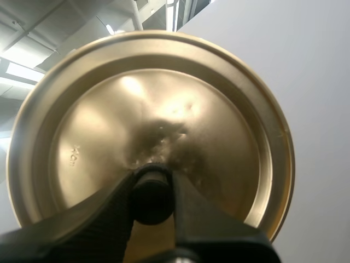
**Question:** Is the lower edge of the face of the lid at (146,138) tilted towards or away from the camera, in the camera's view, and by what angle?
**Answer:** 4° away from the camera

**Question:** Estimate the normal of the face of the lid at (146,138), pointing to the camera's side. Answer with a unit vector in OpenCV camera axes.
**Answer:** (0.03, 0.04, -1.00)

